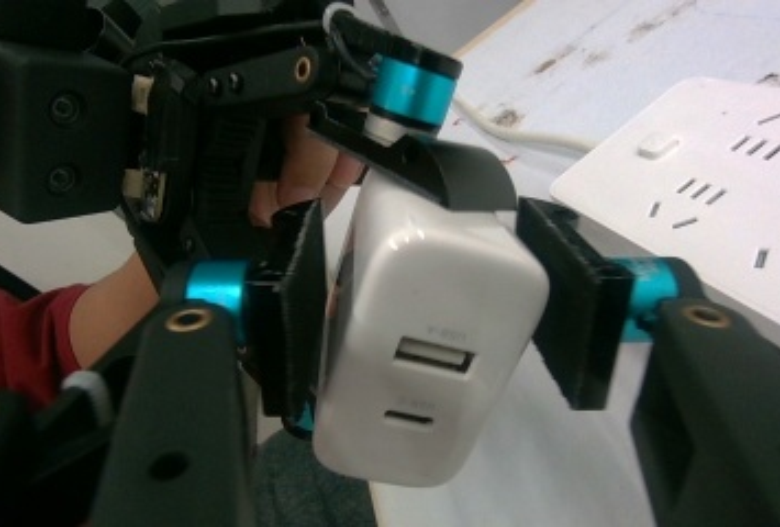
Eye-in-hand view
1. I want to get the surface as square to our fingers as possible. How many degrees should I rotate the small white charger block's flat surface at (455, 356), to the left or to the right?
0°.
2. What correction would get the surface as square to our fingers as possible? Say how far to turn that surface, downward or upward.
Turn it up by 4°.
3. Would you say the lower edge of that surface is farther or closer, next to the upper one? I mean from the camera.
Farther.
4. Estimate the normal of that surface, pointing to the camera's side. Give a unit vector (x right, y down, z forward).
[0.02, 0.36, -0.93]
